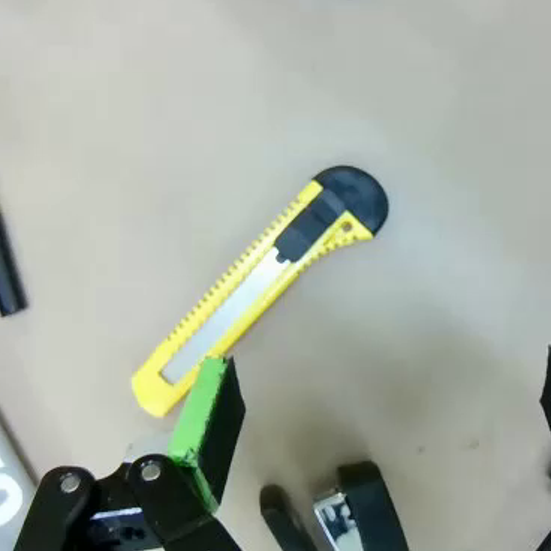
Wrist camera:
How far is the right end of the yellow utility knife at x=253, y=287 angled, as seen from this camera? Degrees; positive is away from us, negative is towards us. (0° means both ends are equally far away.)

-9

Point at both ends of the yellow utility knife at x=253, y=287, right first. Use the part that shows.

x=371, y=176 and x=136, y=399

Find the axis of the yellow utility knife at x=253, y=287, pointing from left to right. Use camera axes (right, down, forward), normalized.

x=0.72, y=-0.68, z=-0.10

